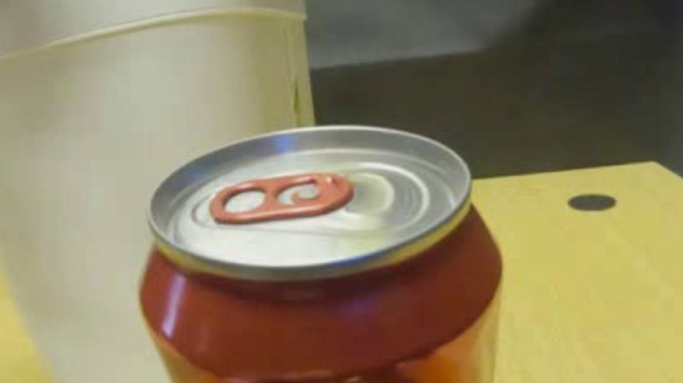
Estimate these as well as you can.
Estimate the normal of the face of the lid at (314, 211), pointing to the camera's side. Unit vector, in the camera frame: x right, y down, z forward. (-0.11, -0.85, -0.52)
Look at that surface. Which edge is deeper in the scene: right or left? The left edge.
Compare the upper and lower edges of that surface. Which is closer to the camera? The lower edge.
